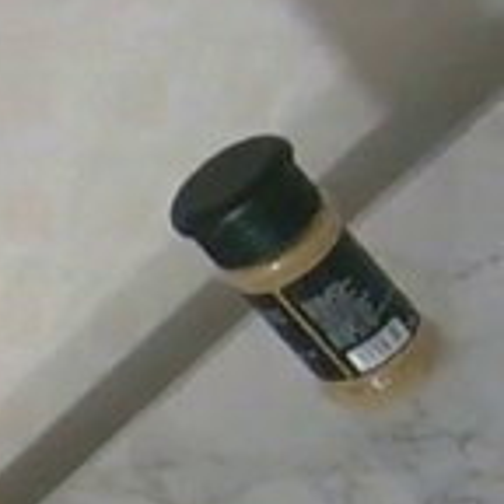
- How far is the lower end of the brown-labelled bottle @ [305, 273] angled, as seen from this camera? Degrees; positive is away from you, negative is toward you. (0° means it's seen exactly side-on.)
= 34
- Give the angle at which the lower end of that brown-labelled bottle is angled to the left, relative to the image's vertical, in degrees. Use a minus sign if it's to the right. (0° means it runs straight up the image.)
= -40
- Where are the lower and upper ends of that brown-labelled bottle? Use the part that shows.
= [403, 391] and [210, 158]
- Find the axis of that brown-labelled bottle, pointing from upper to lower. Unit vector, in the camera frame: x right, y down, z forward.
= (0.52, 0.67, 0.53)
